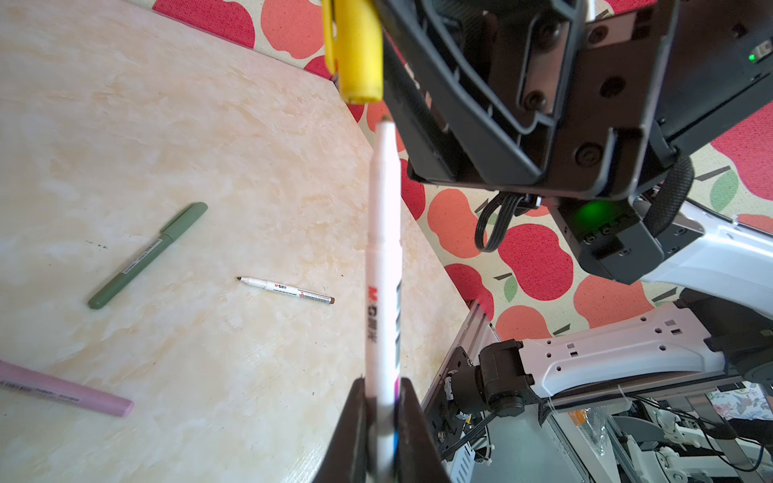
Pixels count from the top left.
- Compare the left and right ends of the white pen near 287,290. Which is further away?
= right
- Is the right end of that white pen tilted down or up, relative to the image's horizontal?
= down
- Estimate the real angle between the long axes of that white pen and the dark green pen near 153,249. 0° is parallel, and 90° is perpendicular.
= 70°
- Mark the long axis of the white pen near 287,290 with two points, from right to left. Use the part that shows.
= 334,301 and 236,278
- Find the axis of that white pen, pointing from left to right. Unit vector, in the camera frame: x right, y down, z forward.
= [0.71, 0.31, 0.63]
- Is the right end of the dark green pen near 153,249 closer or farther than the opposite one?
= farther
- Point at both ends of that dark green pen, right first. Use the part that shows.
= 203,201 and 92,308
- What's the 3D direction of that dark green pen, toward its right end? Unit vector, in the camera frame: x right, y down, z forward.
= [0.13, -0.67, 0.73]
